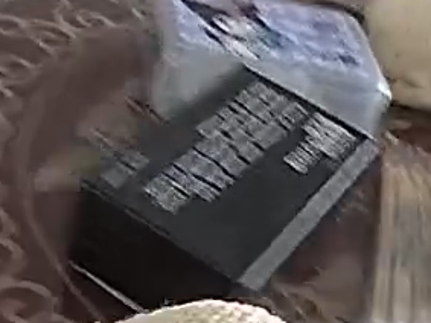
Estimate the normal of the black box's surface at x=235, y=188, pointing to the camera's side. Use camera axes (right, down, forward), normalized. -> (0.29, -0.74, -0.61)
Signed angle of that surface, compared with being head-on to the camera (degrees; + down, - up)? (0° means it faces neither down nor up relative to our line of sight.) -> -49
